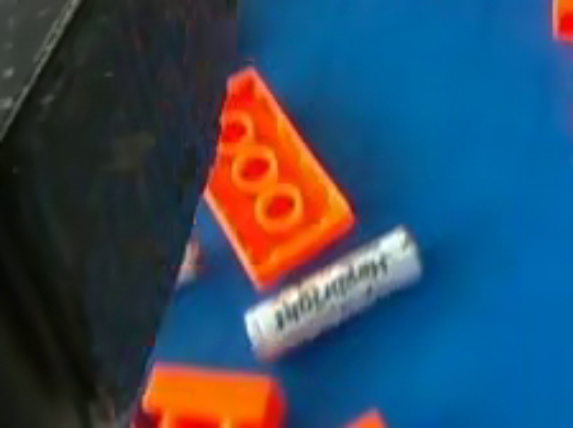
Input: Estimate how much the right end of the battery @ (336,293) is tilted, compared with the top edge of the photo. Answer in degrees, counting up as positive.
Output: 29
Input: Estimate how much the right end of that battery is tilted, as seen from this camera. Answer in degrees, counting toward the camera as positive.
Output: 0
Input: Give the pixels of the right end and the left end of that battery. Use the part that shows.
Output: (416,248) and (250,340)
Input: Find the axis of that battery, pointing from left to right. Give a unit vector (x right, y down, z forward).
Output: [0.91, -0.42, 0.00]
